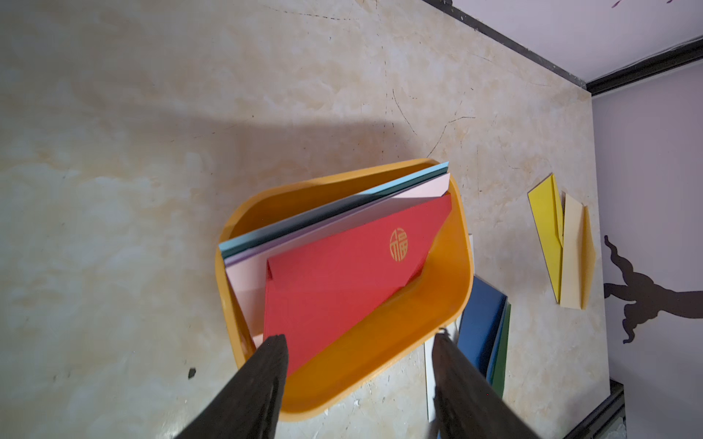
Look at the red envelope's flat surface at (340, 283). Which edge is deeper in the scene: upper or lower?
Lower.
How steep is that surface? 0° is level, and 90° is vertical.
19°.
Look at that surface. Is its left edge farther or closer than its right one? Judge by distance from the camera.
Closer.
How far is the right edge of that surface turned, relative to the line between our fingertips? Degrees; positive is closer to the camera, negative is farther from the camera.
-35
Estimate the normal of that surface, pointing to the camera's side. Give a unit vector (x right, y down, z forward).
(0.57, 0.28, -0.77)
